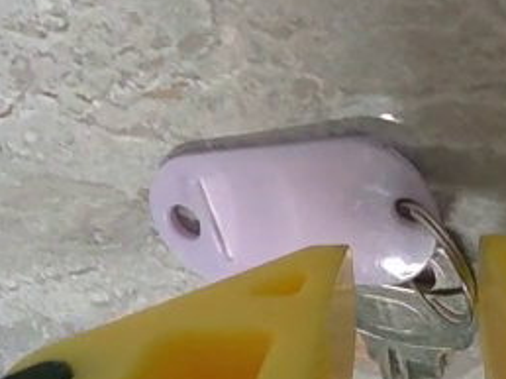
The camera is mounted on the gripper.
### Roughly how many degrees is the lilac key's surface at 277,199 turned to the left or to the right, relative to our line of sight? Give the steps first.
Normal (right, down, forward): x=-0.55, y=0.39, z=-0.74
Result: To the left by 35 degrees.

